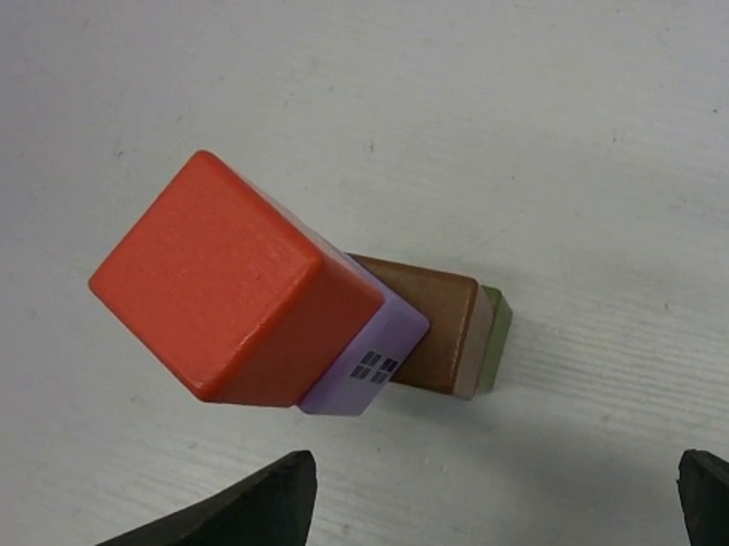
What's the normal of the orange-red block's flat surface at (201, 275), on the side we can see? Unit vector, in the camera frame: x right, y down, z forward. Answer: (-0.32, -0.25, -0.92)
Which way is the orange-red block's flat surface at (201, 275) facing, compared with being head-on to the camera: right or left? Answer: Left
